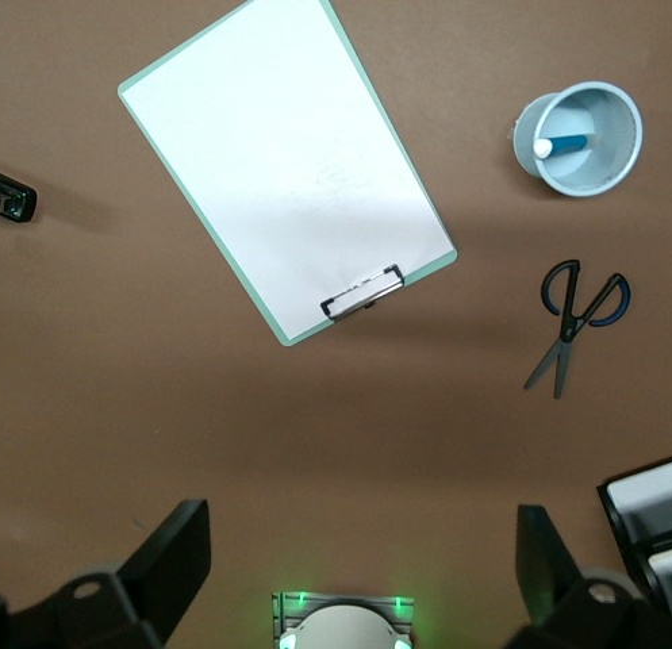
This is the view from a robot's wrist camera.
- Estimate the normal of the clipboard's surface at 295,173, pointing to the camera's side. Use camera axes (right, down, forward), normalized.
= (-0.13, 0.33, -0.94)
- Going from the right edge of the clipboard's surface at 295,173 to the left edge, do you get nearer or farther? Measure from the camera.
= farther
